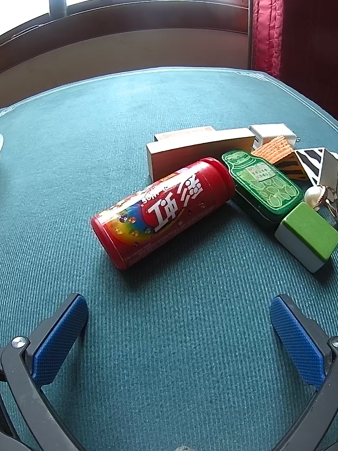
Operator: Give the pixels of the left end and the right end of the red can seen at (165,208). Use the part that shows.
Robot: (104,248) and (227,170)
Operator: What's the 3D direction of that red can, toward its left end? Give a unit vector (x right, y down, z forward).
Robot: (-0.78, 0.53, -0.34)
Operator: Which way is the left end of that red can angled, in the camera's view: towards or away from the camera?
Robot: towards the camera
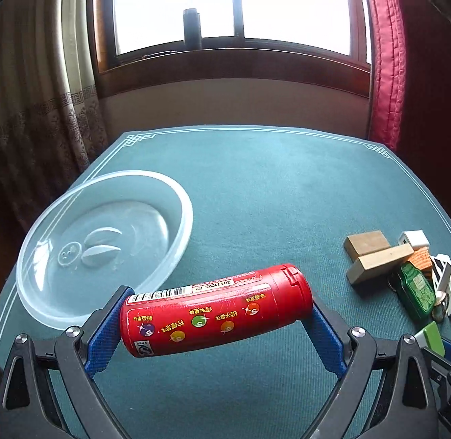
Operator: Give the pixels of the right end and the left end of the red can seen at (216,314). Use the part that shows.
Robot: (309,286) and (120,330)
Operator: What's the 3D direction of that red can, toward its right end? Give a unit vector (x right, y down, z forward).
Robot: (0.96, -0.19, 0.20)
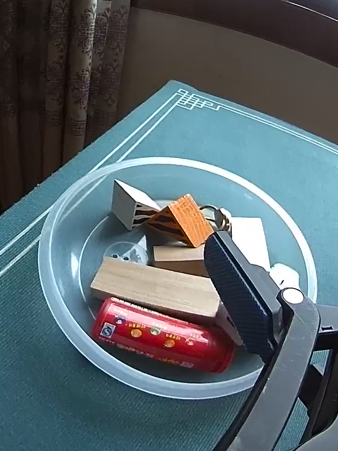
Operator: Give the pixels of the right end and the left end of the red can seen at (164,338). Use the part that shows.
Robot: (233,357) and (96,313)
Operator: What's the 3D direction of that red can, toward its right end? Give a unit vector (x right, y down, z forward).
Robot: (0.94, 0.33, 0.02)
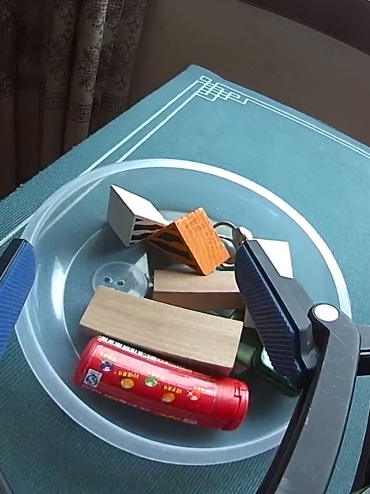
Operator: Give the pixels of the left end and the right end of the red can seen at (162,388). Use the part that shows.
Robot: (80,356) and (247,410)
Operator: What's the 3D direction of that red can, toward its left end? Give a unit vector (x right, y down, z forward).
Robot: (-0.94, -0.35, -0.04)
